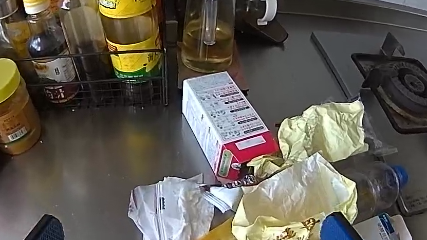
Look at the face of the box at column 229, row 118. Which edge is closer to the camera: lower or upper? the lower edge
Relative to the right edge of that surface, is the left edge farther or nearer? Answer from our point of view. nearer
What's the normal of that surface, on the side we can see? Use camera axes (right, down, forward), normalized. (0.09, -0.68, -0.73)
